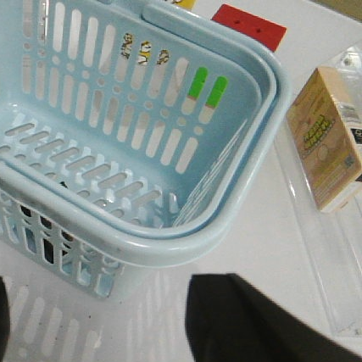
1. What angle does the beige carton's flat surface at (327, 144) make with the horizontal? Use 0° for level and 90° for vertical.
89°.
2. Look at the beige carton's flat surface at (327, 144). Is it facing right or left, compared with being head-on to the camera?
Left.
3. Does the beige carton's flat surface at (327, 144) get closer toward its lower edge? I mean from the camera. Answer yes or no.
Yes.
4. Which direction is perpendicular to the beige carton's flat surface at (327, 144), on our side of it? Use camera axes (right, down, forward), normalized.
(-0.95, -0.08, -0.30)
